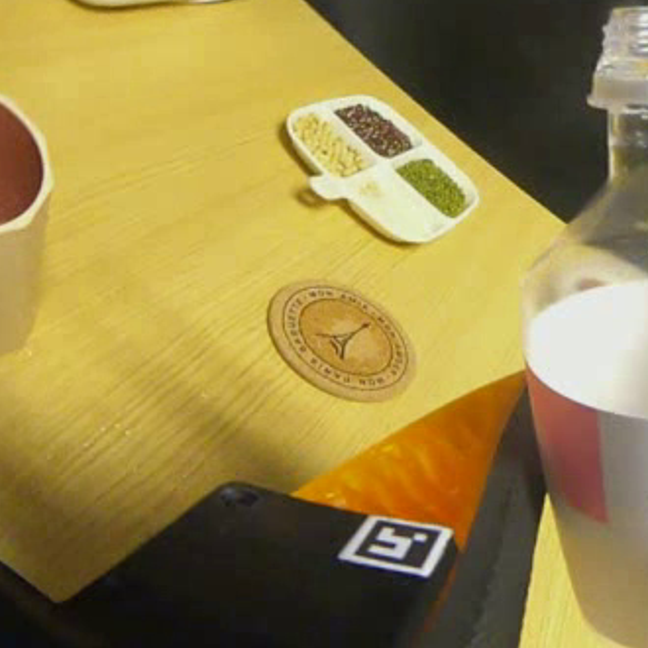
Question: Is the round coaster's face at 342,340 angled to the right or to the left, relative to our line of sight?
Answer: Right

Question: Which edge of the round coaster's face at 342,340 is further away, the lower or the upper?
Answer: Upper

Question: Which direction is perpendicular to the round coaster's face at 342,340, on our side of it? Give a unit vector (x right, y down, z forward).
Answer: (0.36, -0.58, -0.73)

